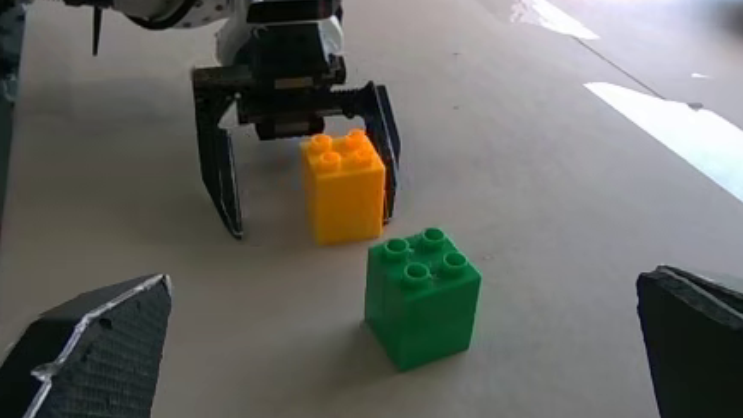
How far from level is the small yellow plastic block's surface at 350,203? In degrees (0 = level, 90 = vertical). 89°
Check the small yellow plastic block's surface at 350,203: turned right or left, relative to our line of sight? Right
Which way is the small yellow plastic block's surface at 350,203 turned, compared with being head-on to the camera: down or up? Down
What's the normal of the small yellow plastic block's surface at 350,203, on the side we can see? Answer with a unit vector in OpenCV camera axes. [0.27, 0.57, -0.77]
